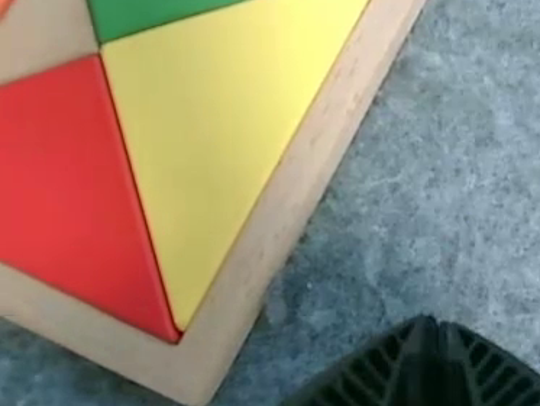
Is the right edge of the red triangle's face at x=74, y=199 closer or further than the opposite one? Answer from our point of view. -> Closer.
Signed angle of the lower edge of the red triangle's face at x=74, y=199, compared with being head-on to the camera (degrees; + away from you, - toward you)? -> -17
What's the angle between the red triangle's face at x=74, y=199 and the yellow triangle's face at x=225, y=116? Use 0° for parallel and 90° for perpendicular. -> 2 degrees.
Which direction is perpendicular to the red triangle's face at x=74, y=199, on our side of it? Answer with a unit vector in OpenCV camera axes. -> x=-0.26, y=-0.25, z=-0.93
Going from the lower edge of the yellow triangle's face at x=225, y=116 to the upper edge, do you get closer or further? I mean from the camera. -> Further.
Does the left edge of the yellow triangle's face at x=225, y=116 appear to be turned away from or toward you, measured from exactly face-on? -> Away.
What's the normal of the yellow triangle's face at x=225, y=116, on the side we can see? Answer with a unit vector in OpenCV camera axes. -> x=-0.24, y=-0.24, z=-0.94
